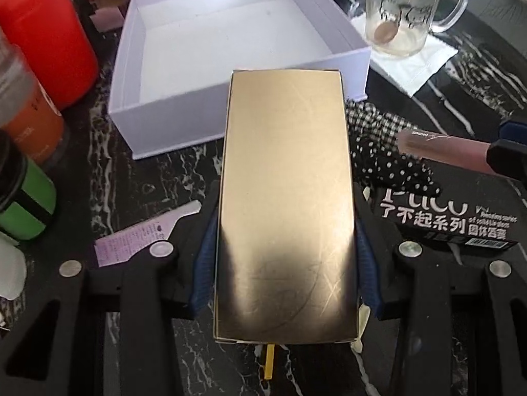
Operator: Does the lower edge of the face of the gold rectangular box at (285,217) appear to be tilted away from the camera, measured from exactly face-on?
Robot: No
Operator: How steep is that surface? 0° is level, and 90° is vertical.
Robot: 13 degrees
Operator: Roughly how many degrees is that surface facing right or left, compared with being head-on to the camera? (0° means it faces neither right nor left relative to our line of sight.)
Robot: 0 degrees
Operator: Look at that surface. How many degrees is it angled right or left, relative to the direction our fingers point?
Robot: Left by 2 degrees
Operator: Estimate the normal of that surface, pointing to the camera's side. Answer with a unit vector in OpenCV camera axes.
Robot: [-0.06, -0.23, -0.97]
